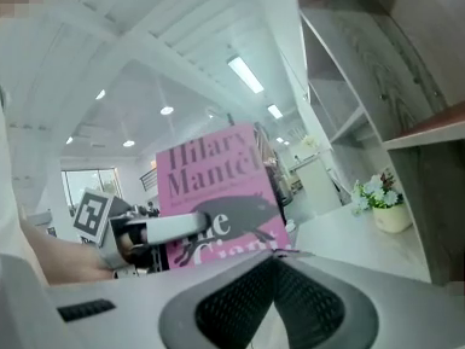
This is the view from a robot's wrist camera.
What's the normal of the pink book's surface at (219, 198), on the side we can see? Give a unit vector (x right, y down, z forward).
(-0.25, -0.30, -0.92)
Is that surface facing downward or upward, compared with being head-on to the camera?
Upward.
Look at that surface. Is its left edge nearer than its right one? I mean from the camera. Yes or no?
No.
